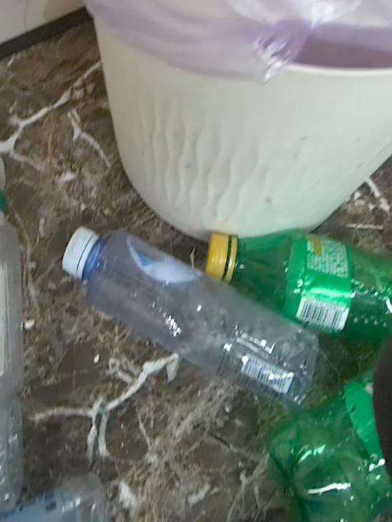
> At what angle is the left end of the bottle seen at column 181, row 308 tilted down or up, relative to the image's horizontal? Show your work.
Ends: left column 68, row 242; right column 311, row 383
Result: 30° up
